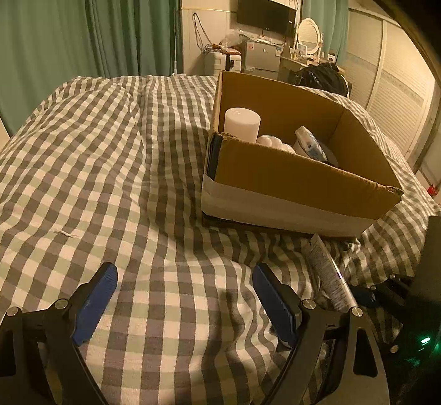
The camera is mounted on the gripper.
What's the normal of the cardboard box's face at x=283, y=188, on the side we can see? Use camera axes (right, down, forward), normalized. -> (-0.08, 0.77, -0.64)
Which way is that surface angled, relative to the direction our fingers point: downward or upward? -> down
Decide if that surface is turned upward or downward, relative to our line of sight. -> down
